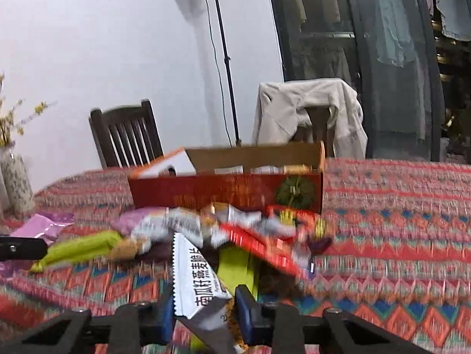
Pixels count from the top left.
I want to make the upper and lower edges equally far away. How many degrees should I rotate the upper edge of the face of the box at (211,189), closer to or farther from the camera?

Turn it farther from the camera by 24 degrees

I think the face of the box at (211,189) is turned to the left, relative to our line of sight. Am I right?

Yes

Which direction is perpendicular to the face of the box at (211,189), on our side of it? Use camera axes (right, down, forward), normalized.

x=-0.28, y=0.34, z=-0.90

